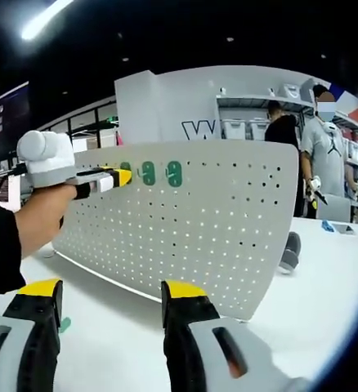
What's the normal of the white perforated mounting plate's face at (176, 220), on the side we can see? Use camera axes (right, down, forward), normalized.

[-0.31, 0.23, -0.92]

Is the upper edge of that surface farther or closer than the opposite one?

Closer

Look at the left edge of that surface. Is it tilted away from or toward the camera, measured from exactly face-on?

Away

